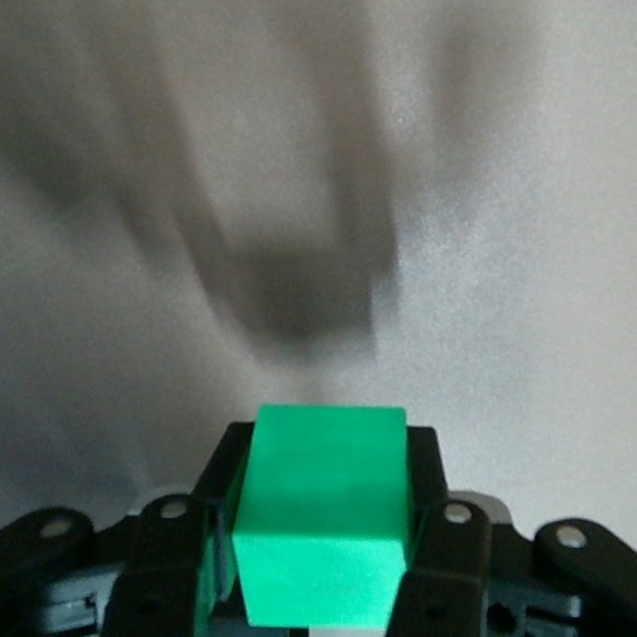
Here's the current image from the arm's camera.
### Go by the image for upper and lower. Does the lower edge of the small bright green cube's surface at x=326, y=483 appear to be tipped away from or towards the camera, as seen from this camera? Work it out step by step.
Normal (right, down, forward): (-0.03, -0.75, -0.66)
Result: Towards

